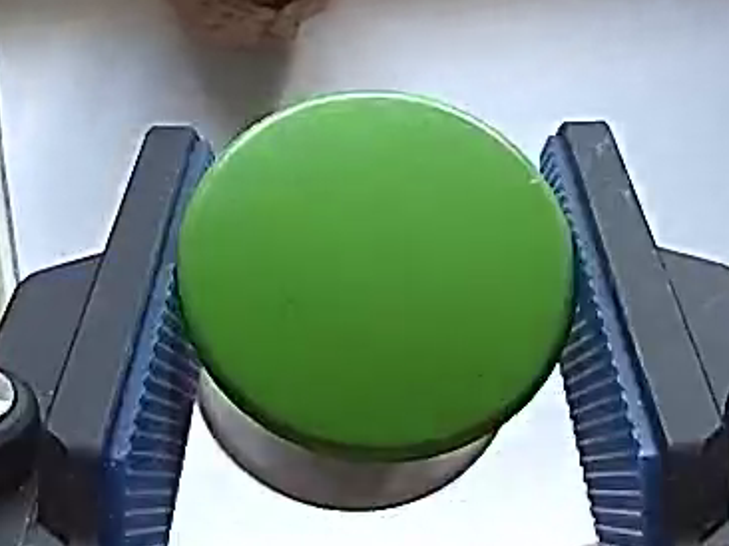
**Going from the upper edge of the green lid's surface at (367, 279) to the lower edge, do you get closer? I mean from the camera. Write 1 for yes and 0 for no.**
1

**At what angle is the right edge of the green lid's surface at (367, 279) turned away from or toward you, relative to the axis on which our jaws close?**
0 degrees.

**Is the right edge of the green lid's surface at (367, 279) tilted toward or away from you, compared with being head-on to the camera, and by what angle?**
0 degrees.

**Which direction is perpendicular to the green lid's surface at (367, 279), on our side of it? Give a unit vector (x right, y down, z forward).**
(0.00, -0.32, -0.95)

